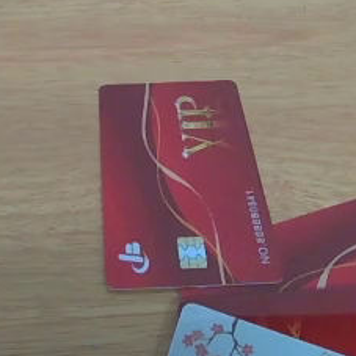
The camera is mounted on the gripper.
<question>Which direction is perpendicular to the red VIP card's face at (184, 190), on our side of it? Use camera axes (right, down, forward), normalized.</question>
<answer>x=0.07, y=-0.59, z=-0.81</answer>
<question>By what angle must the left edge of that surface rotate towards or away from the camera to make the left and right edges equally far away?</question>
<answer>turn it 6 degrees away from the camera</answer>
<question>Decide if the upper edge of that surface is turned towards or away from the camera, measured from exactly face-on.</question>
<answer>away from the camera</answer>
